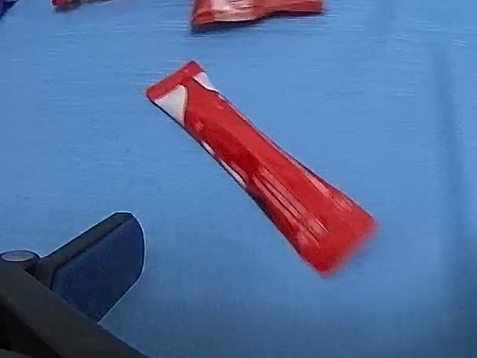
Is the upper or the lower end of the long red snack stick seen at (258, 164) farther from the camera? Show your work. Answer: Ends: lower (352, 256); upper (166, 69)
Axis, upper to lower (right, down, forward): x=0.59, y=0.62, z=-0.52
Result: the upper end
